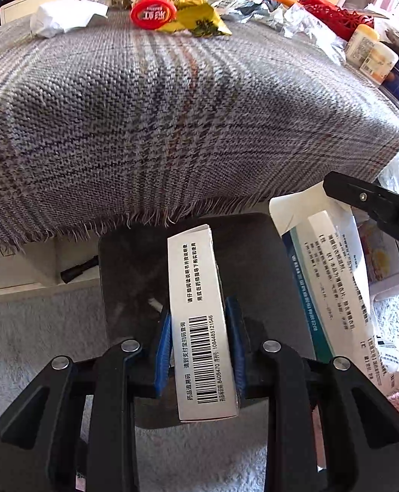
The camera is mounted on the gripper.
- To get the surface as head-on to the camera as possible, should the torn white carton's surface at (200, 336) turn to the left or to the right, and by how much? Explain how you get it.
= Normal (right, down, forward): x=-0.22, y=-0.58, z=-0.78
Result: Turn it 13° right
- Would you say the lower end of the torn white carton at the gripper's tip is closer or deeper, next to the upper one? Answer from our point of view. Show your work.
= Ends: lower (208, 420); upper (189, 226)
Axis, upper to lower (right, down, forward): x=0.09, y=0.79, z=-0.61
Result: Closer
